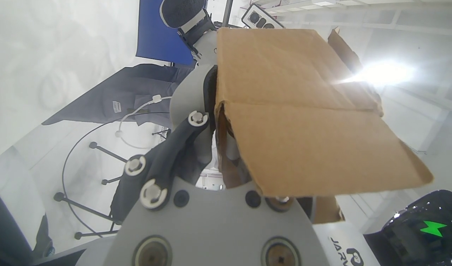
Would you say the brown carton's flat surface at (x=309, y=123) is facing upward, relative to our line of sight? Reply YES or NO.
YES

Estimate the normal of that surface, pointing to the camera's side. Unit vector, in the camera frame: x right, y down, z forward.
[0.07, -0.47, -0.88]

